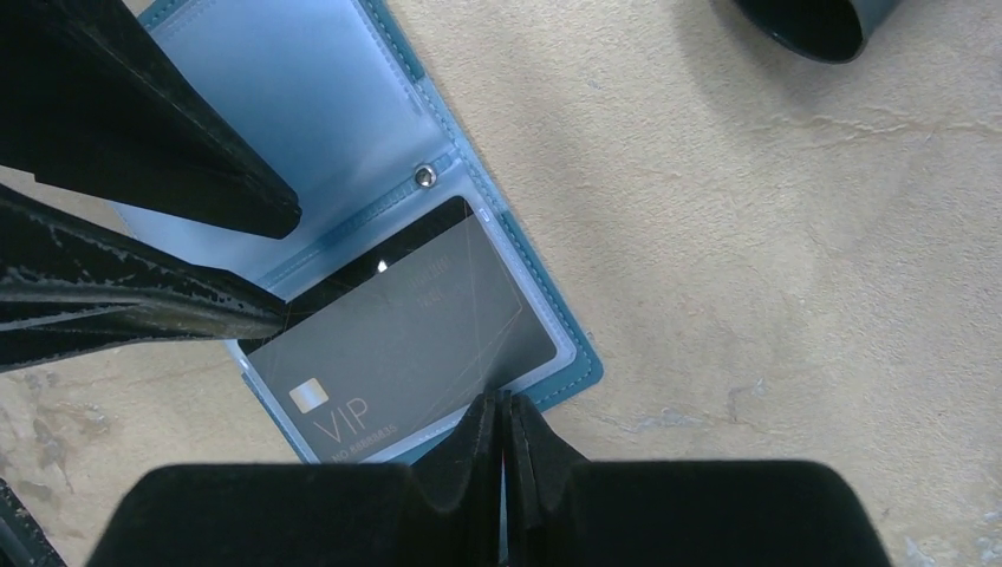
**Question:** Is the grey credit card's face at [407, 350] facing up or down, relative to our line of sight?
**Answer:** Down

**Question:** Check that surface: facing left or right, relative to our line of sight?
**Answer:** Left

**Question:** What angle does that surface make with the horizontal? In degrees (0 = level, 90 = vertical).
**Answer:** 1 deg

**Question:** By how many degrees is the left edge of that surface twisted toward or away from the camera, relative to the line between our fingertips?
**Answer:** Away by 7 deg

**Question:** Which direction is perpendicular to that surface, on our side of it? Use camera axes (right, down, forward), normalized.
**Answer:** (-0.12, 0.20, -0.97)

